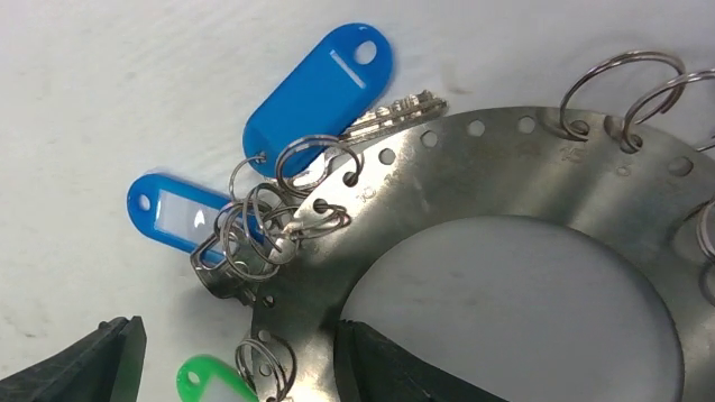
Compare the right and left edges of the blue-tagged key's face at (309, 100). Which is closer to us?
The right edge
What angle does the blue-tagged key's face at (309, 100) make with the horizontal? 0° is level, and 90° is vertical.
6 degrees
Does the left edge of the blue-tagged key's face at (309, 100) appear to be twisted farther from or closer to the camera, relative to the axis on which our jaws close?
Farther from the camera
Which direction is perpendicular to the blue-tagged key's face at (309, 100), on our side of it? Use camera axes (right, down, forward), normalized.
(-0.19, 0.02, -0.98)
